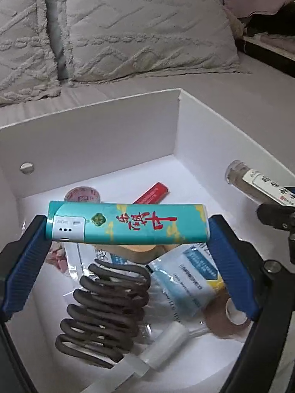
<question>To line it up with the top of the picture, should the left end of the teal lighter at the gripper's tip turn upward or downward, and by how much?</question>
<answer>turn it 2° down</answer>
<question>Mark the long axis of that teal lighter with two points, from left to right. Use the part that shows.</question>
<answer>45,219 and 210,224</answer>
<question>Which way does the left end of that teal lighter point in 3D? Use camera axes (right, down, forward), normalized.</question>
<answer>[-0.99, -0.03, -0.11]</answer>
